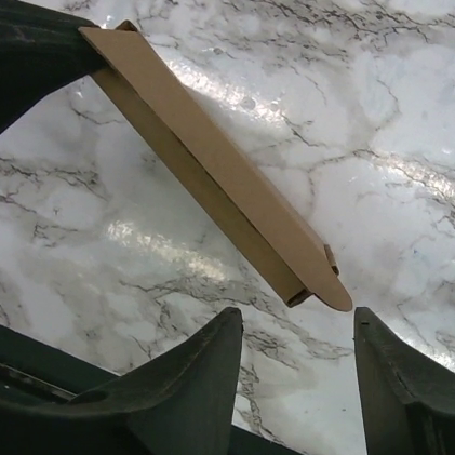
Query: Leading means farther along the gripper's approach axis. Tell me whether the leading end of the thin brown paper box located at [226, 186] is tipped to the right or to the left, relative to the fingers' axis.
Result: Left
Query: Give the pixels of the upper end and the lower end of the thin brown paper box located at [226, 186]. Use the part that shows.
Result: [86, 24] and [341, 317]
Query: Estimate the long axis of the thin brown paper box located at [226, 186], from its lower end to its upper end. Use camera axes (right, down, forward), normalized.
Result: x=-0.65, y=-0.75, z=0.05
